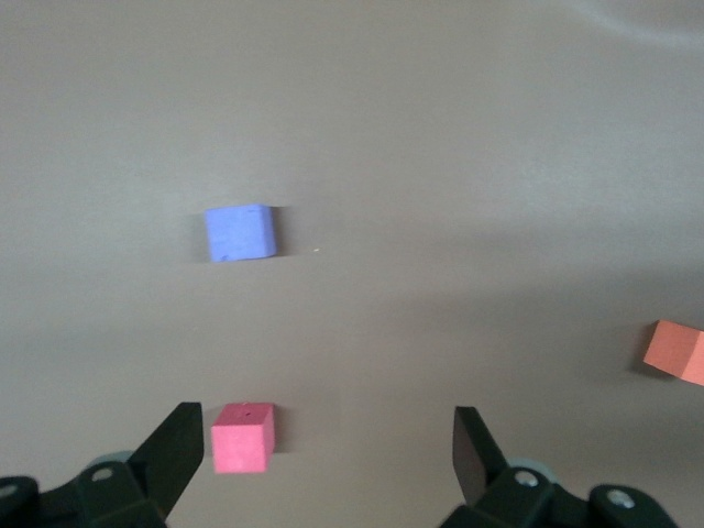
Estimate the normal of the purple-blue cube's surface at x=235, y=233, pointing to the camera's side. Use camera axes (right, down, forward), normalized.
(0.03, 0.10, -0.99)

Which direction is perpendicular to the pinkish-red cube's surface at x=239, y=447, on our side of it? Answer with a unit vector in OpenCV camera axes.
(0.00, 0.10, -0.99)

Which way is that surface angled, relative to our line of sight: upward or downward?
Downward.

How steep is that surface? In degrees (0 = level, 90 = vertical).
0°.

